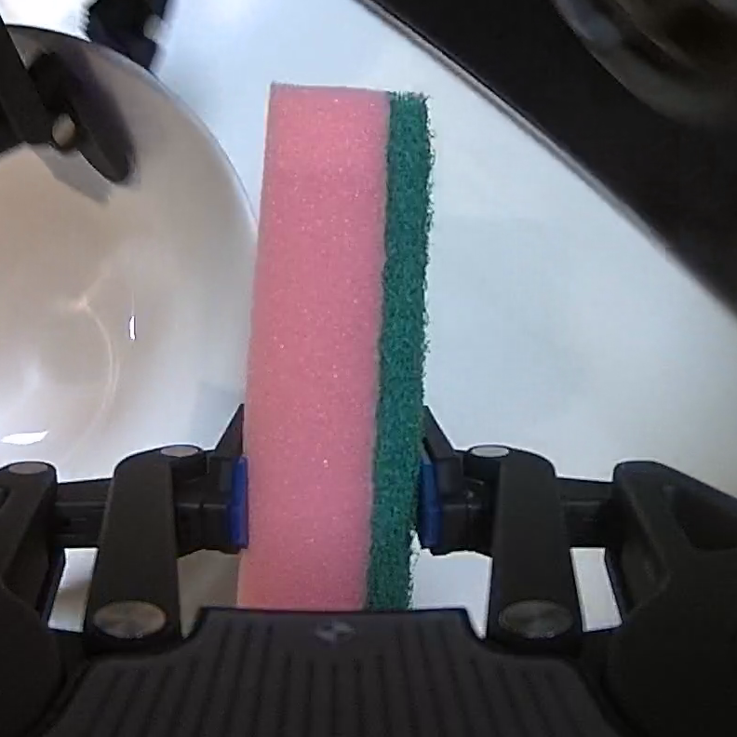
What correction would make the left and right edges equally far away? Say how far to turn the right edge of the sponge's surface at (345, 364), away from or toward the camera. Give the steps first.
Normal (right, down, forward): (0.04, 0.01, -1.00)
Result: 0 degrees

